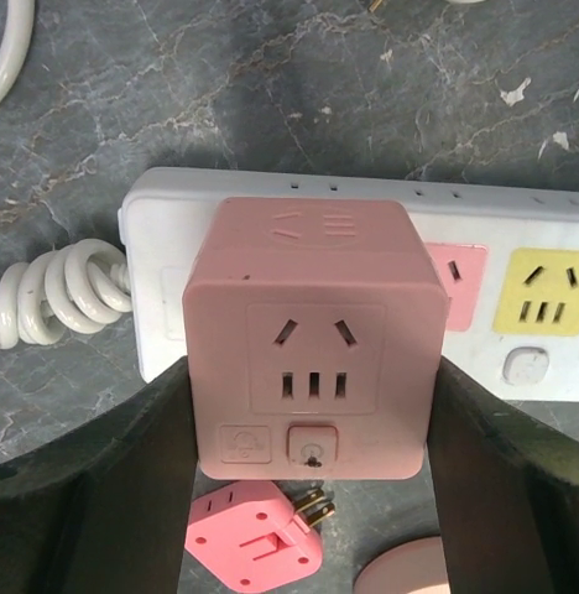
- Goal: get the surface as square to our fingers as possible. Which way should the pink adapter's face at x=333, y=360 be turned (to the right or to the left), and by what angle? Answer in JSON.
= {"turn": "left", "degrees": 2}
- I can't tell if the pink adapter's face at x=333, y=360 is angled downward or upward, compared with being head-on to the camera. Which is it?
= down
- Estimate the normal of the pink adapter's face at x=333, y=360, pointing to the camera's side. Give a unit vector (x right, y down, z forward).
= [-0.01, 0.45, -0.89]
